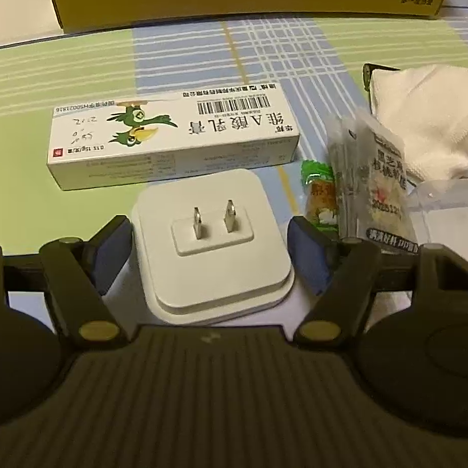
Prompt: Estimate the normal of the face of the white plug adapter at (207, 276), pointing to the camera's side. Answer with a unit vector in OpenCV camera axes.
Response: [0.08, -0.36, -0.93]

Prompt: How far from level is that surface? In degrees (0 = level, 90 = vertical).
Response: 0°

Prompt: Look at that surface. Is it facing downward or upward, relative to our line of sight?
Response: upward

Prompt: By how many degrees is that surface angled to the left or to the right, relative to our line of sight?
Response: 1° to the right

